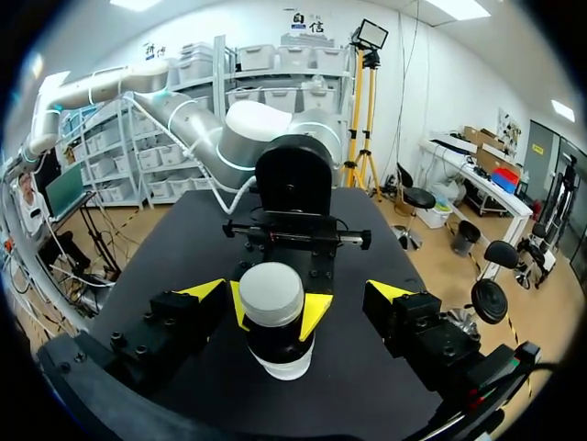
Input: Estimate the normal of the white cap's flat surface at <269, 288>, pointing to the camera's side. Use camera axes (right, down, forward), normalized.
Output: (-0.02, -0.80, -0.61)
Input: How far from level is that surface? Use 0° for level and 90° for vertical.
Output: 3 degrees
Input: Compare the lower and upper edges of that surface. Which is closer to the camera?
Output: Lower
